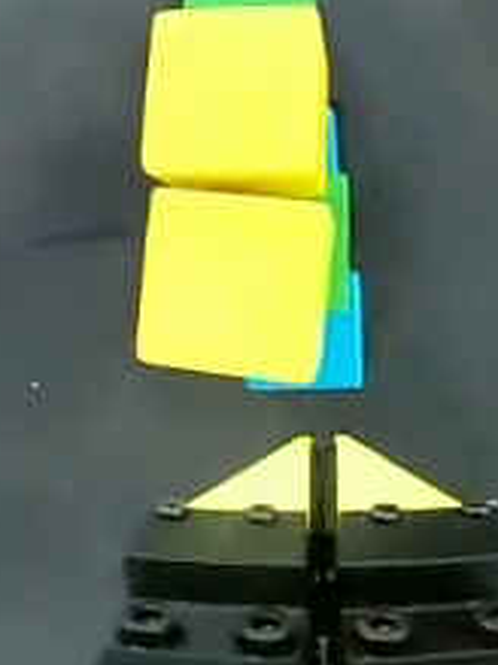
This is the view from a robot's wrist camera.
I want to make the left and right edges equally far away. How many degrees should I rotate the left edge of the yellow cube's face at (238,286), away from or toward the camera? turn it toward the camera by 10°
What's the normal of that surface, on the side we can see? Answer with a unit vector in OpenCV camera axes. (-0.15, 0.11, -0.98)
